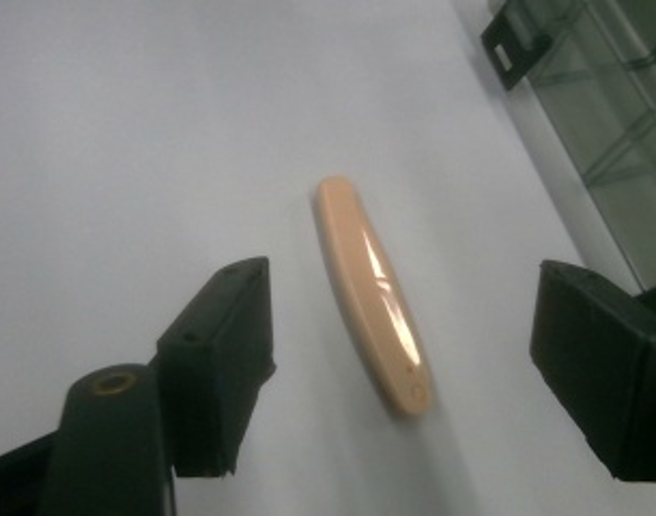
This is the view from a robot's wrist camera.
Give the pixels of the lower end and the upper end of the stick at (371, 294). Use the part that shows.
(416, 416) and (327, 177)
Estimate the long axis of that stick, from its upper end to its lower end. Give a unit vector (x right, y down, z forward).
(0.31, 0.89, -0.33)
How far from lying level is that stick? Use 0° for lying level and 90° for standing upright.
1°.
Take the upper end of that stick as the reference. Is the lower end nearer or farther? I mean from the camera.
Nearer.
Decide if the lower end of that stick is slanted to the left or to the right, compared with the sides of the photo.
To the right.
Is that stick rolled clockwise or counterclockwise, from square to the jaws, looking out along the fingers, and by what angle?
Counterclockwise by 24°.
